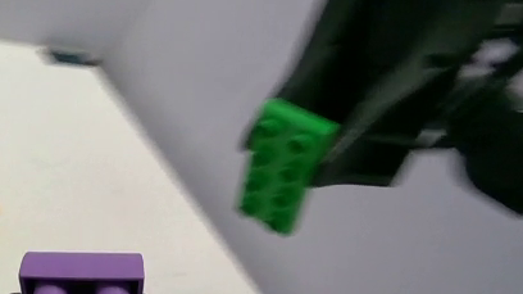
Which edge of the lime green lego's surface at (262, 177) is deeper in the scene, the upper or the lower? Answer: Lower.
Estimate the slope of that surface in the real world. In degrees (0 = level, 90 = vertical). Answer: 70 degrees.
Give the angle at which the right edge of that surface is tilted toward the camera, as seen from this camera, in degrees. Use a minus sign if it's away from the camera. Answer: 29
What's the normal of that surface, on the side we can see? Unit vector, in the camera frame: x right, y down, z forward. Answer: x=-0.43, y=0.42, z=-0.80
